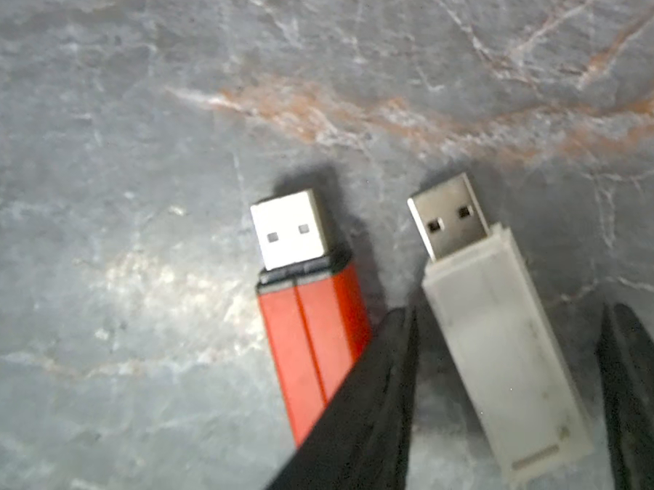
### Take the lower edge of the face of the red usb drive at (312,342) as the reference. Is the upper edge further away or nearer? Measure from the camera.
nearer

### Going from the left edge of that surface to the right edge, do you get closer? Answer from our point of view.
yes

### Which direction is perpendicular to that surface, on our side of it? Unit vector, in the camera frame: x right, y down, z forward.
x=-0.32, y=0.34, z=-0.88

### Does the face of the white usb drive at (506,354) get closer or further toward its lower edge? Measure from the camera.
further

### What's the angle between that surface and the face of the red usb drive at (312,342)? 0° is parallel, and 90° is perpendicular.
4 degrees

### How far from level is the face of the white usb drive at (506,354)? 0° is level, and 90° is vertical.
5 degrees

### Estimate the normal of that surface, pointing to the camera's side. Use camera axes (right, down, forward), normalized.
x=-0.26, y=0.39, z=-0.88

